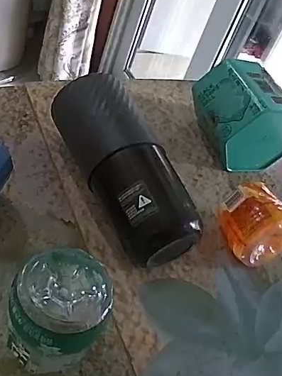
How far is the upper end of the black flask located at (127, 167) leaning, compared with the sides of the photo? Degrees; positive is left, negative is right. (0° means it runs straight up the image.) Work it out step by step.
Ends: upper (77, 78); lower (173, 258)
Result: 28
